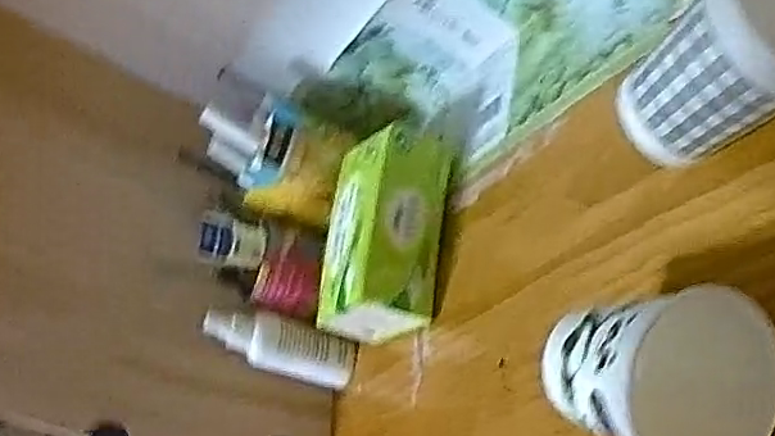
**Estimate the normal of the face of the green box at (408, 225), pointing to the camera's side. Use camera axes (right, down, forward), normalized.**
(0.46, -0.26, -0.85)

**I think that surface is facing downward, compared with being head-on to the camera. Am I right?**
nope

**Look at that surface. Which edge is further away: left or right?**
right

